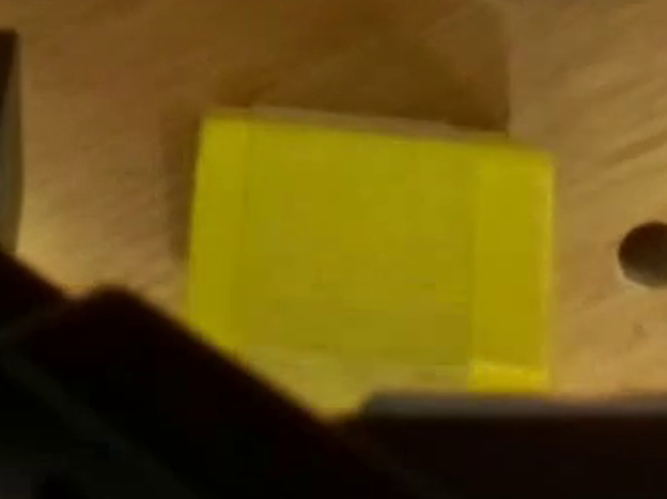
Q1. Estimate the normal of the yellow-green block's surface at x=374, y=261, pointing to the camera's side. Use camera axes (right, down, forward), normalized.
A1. x=0.10, y=-0.13, z=-0.99

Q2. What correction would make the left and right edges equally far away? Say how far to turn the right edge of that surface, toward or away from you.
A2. turn it 7° toward me

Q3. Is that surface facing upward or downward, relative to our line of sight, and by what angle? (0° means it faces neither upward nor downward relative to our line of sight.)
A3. 7° up

